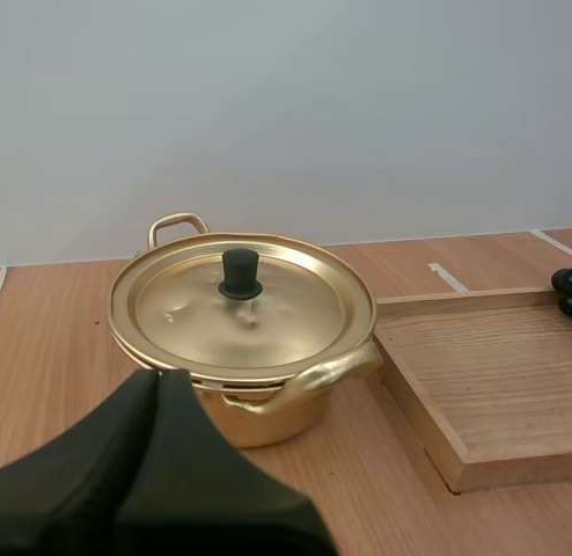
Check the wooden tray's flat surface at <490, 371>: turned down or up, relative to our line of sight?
Up.
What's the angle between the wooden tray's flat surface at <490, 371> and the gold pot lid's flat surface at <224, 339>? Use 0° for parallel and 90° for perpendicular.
0°.
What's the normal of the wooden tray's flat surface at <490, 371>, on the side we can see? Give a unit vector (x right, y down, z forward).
[0.07, -0.86, -0.50]
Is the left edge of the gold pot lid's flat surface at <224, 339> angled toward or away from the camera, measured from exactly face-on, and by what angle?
1° toward.
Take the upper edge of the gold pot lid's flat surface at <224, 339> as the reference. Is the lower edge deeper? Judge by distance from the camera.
Nope.
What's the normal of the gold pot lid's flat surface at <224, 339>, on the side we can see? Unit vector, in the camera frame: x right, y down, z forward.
[0.07, -0.86, -0.51]
